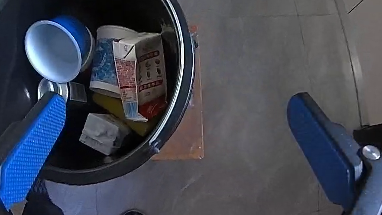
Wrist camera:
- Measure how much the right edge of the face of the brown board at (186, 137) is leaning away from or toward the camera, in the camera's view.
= 3 degrees away from the camera
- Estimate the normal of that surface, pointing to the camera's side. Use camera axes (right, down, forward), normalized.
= x=0.07, y=-0.08, z=-0.99
